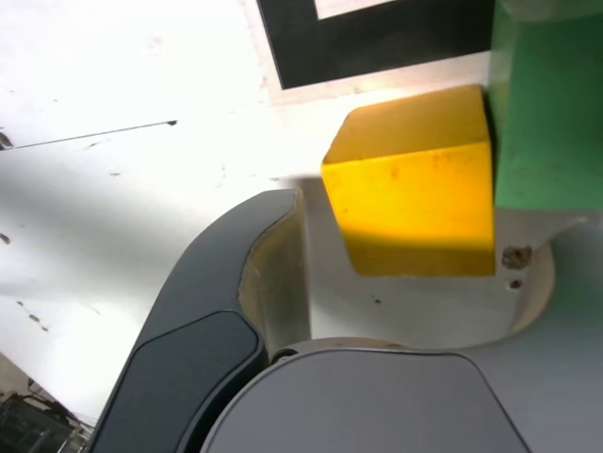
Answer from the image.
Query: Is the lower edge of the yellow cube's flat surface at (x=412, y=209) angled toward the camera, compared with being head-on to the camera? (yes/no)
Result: no
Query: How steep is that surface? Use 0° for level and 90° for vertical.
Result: 1°
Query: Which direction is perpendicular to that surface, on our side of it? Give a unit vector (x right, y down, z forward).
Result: (-0.29, 0.60, -0.75)
